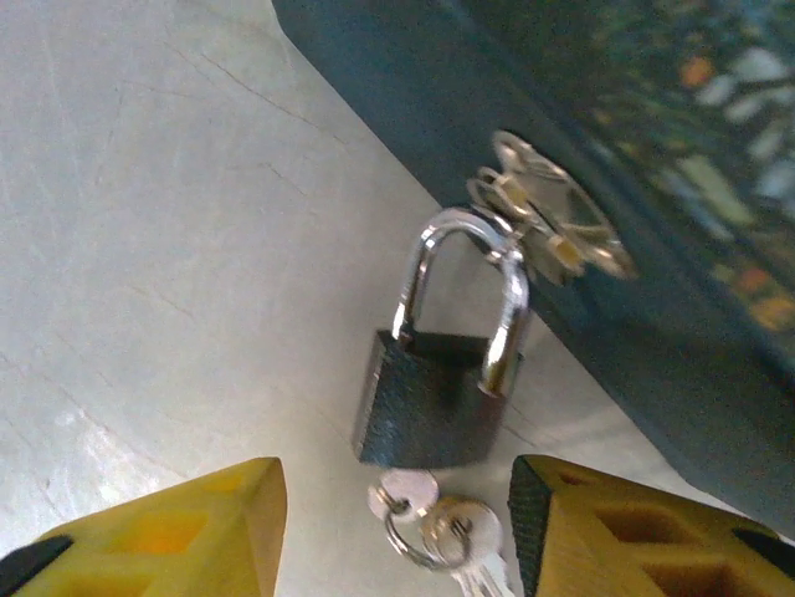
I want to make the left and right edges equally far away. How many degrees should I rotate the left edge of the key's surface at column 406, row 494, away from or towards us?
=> Turn it away from us by 1 degree
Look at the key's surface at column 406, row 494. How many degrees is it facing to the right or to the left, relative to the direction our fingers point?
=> 0 degrees
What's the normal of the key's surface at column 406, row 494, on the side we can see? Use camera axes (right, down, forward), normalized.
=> [0.00, -0.02, -1.00]
